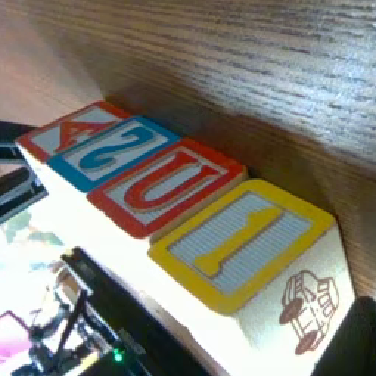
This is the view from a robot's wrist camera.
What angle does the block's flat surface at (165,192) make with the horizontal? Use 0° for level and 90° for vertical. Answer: 90 degrees.
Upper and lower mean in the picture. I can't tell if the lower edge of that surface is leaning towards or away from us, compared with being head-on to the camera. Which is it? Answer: Towards.
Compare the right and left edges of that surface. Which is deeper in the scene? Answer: Left.
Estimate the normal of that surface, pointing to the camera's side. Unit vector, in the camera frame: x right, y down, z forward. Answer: [-0.32, -0.79, -0.52]
